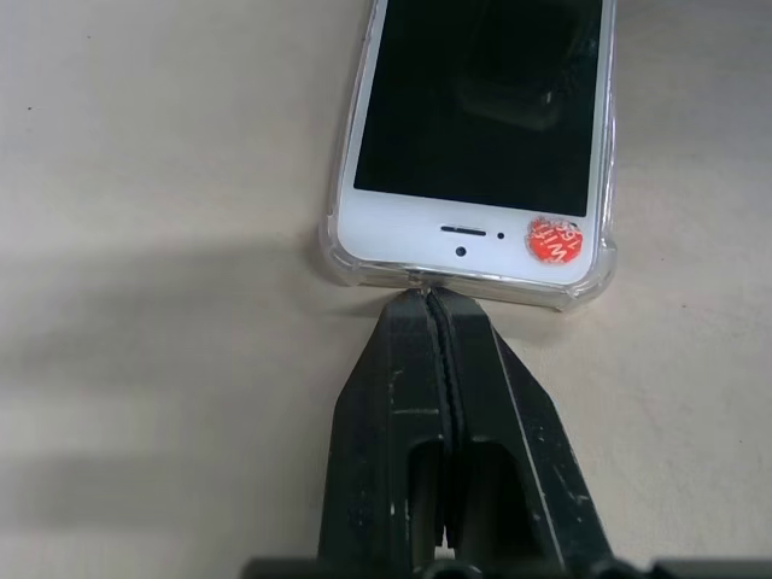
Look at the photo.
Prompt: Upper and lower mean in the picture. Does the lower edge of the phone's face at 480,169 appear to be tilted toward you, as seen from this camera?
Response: Yes

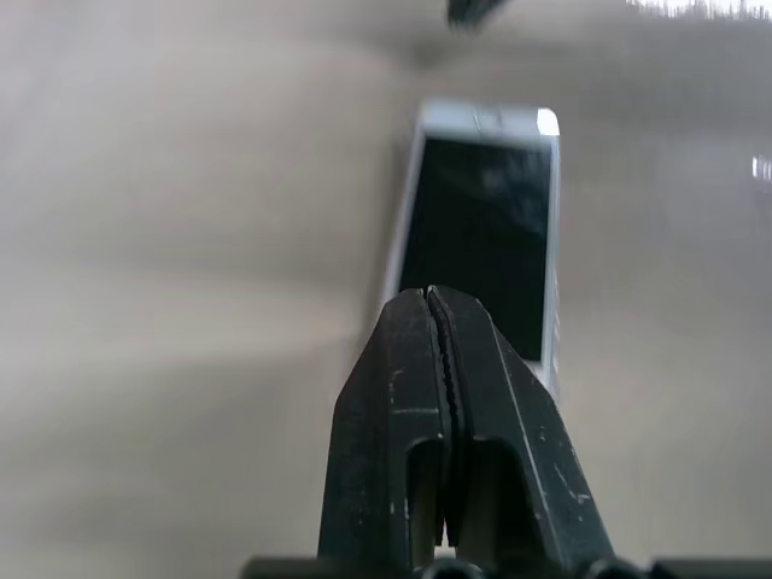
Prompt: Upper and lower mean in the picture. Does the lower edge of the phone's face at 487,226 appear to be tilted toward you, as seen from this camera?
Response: Yes

